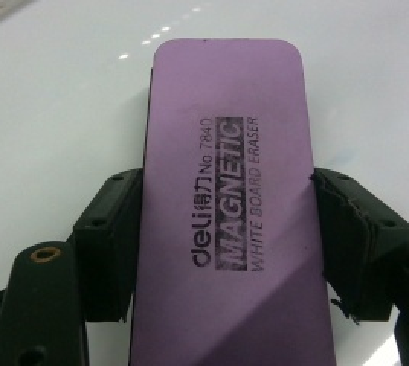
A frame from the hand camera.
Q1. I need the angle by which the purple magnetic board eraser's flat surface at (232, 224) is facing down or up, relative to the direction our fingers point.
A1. Up by 36°

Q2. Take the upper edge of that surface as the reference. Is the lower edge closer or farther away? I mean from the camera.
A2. Closer

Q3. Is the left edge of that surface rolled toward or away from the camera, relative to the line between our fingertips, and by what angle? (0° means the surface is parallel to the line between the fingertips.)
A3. Away by 1°

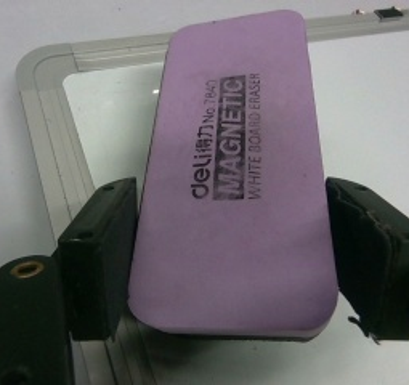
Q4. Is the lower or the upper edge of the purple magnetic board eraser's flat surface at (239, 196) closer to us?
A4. Lower

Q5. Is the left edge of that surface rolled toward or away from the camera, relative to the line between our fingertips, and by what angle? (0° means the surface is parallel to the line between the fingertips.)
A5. Away by 5°

